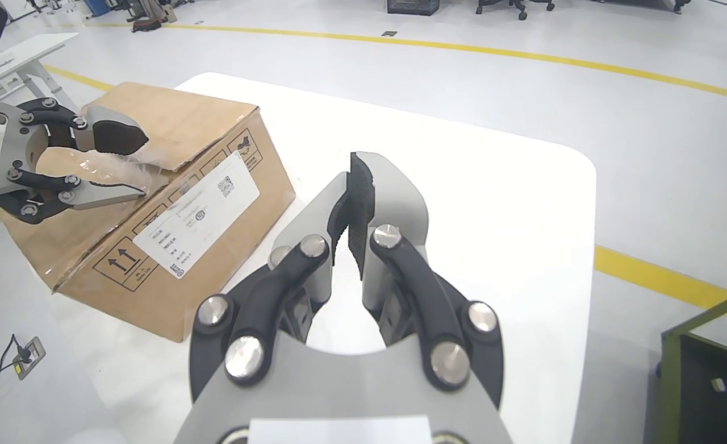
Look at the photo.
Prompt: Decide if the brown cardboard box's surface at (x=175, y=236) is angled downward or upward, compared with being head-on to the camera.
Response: Downward

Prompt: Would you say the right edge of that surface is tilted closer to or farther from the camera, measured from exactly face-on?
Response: Farther from the camera

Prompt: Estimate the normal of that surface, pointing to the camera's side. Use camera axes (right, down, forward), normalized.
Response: [0.87, 0.34, -0.36]

